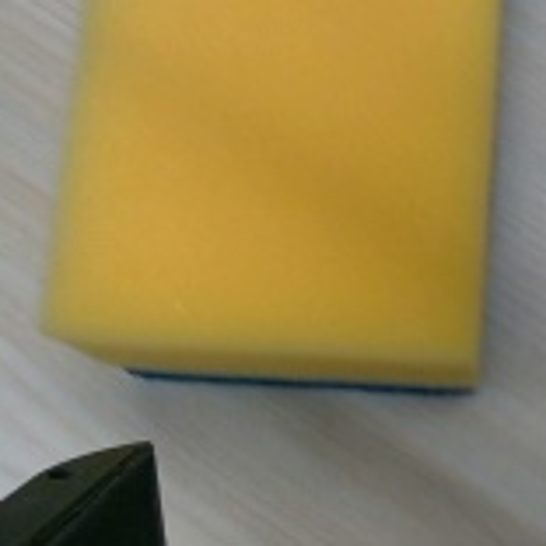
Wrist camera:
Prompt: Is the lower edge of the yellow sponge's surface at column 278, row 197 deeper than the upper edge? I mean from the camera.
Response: no

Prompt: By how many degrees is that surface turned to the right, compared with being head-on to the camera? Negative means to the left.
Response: -15

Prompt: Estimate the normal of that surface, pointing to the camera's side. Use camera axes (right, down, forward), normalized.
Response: x=-0.24, y=-0.32, z=-0.91

